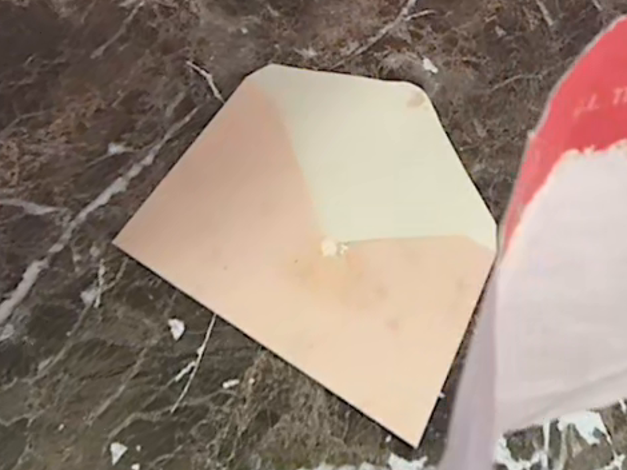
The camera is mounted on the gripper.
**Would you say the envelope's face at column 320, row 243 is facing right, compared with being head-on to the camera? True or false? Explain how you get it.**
Normal (right, down, forward): [0.28, -0.48, -0.83]
Result: true

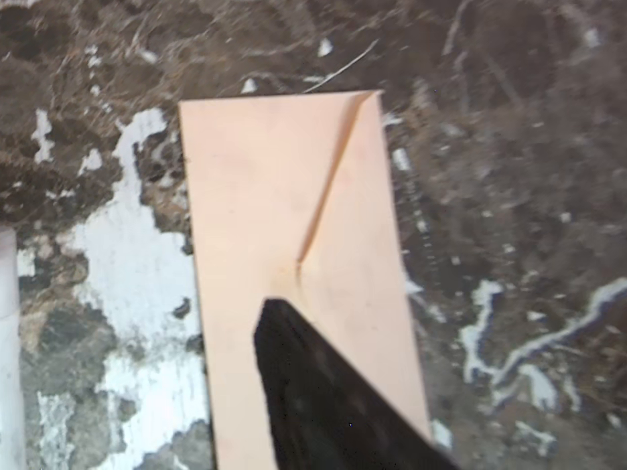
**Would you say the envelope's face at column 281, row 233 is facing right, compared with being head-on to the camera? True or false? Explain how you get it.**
Normal (right, down, forward): [0.63, 0.08, -0.77]
Result: true

